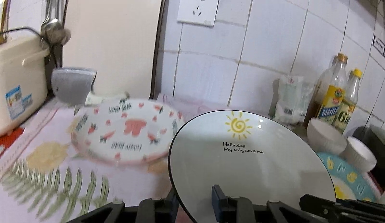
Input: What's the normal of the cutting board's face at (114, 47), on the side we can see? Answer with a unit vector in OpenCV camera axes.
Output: x=-0.01, y=0.32, z=-0.95
